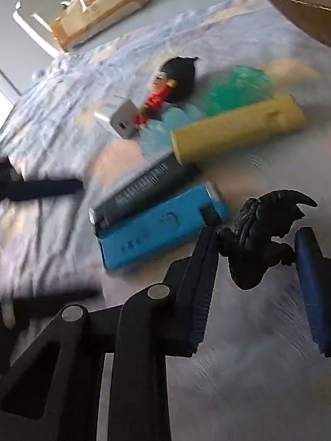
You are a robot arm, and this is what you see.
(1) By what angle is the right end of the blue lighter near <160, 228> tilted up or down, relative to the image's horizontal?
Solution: 28 degrees up
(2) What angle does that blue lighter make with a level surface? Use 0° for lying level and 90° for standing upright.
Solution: 3 degrees
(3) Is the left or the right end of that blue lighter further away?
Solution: left
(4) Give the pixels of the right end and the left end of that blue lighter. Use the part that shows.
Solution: <220, 195> and <101, 259>
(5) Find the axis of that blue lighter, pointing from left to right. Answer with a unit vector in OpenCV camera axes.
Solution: [0.85, -0.46, -0.27]
